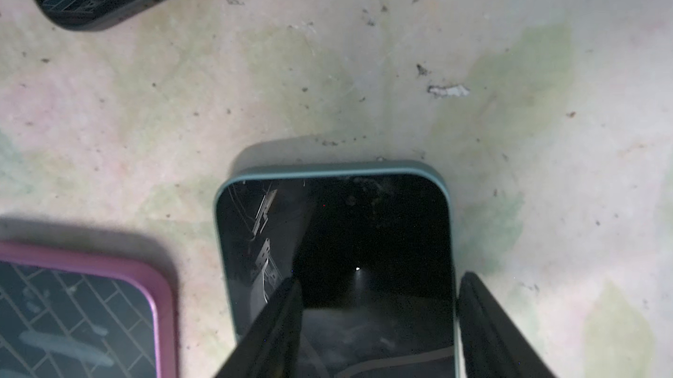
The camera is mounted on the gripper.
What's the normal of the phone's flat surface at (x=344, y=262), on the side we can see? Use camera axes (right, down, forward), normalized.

[-0.17, 0.39, -0.91]

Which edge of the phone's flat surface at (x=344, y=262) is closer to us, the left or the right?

The right edge

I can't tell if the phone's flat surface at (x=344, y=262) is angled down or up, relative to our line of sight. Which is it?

Down

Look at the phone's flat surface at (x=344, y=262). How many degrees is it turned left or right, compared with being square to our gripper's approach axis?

4 deg left

